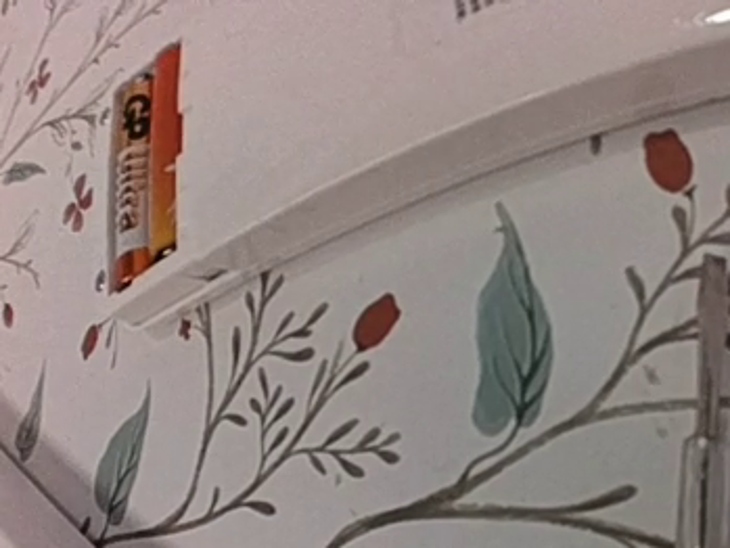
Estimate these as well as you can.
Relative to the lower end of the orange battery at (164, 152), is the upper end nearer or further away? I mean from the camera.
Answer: further away
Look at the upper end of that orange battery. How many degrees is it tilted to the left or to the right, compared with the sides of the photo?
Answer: 2 degrees to the right
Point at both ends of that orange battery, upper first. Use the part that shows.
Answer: (170, 45) and (164, 259)
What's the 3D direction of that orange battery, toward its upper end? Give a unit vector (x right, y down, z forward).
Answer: [-0.13, -0.94, 0.33]
